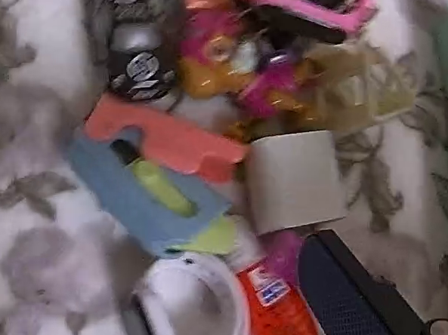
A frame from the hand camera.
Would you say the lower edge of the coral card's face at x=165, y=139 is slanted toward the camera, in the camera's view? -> Yes
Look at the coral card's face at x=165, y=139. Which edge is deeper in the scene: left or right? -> Right
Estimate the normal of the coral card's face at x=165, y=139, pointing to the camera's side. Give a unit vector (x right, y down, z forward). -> [0.28, -0.44, -0.85]
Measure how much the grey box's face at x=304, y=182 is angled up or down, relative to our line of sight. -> Up by 14 degrees
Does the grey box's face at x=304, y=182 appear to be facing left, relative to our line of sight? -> No
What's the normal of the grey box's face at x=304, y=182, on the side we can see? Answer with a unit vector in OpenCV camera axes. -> [0.28, -0.24, -0.93]
